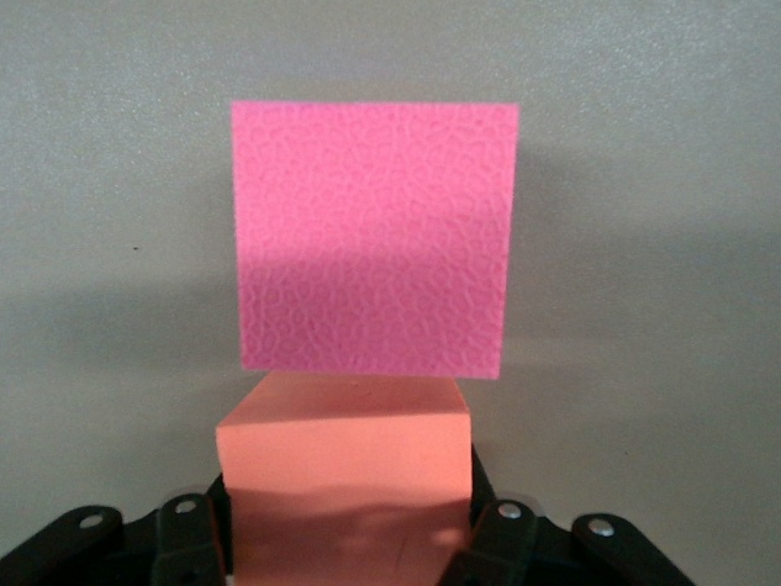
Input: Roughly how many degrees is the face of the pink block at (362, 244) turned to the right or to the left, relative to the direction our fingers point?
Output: 2° left
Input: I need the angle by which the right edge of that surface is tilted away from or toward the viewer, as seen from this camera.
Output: 5° toward
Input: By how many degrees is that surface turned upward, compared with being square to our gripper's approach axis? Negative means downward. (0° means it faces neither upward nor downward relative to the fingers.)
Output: -7
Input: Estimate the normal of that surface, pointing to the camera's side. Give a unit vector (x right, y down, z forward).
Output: x=-0.04, y=0.20, z=-0.98
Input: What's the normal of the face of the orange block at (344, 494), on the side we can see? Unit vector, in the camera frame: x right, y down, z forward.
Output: x=0.00, y=0.14, z=-0.99
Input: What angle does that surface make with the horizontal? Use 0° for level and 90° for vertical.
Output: 5°
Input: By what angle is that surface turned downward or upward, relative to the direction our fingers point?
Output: 3° down
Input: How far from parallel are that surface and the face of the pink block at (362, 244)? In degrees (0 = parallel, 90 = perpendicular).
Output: 4°
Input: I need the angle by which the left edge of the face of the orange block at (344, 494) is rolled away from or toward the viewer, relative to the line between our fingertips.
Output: 0°
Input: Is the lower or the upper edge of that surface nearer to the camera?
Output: upper
